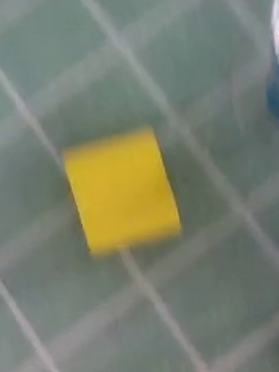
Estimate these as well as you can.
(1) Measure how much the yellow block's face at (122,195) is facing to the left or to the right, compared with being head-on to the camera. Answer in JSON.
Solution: {"direction": "left", "degrees": 1}
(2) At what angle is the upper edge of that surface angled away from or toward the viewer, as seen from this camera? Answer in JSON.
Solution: {"direction": "away", "degrees": 3}
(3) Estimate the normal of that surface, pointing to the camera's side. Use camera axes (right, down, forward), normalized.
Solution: (0.00, -0.05, -1.00)
